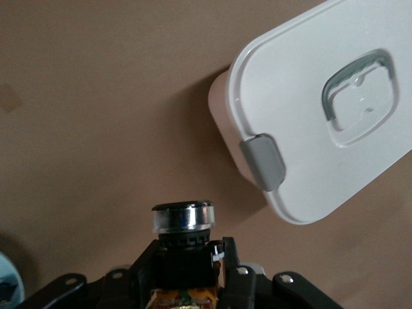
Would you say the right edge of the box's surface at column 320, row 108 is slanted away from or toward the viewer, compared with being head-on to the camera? away from the viewer
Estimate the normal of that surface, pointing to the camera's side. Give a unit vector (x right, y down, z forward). [0.36, 0.14, -0.92]
